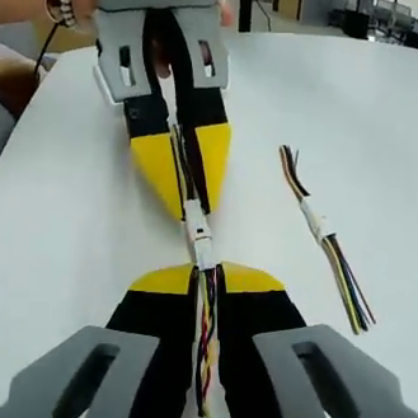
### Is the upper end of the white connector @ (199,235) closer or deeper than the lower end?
Deeper.

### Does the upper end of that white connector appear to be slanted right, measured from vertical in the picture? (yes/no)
No.

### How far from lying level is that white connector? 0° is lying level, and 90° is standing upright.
16 degrees.

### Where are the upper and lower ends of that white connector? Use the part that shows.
(190,200) and (208,269)

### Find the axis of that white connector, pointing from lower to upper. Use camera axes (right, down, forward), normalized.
(-0.26, -0.89, 0.38)

